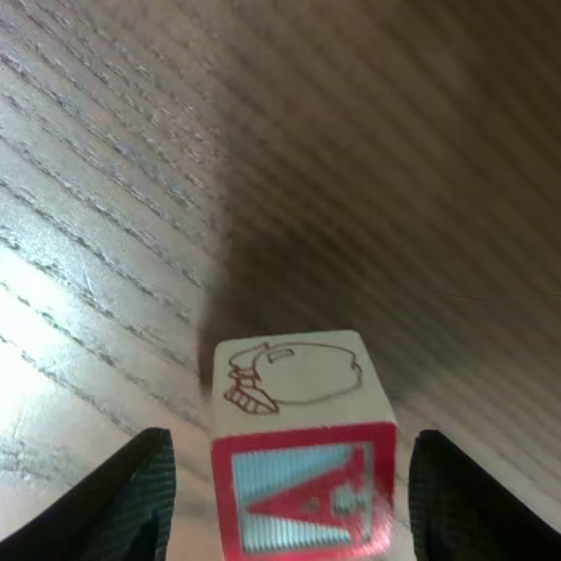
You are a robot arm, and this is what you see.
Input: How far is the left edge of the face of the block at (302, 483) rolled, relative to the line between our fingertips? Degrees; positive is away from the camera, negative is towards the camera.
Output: -4
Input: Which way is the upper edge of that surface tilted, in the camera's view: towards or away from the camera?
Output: towards the camera
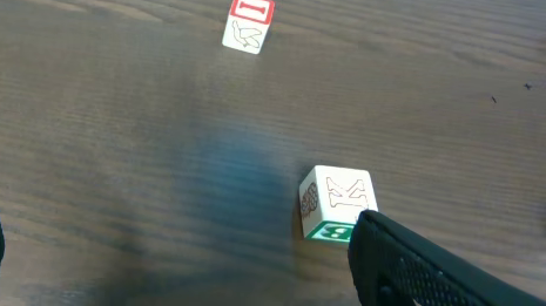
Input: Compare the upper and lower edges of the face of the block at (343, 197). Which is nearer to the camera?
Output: the lower edge
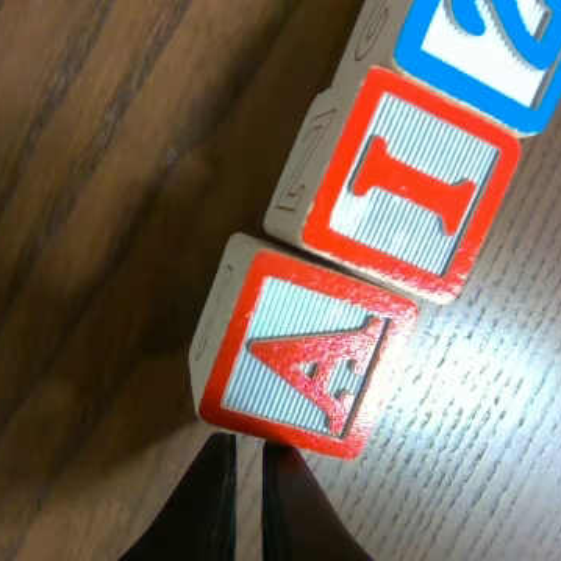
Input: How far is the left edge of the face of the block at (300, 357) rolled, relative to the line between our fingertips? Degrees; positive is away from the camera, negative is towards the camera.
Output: -8
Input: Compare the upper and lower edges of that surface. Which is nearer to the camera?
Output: the upper edge
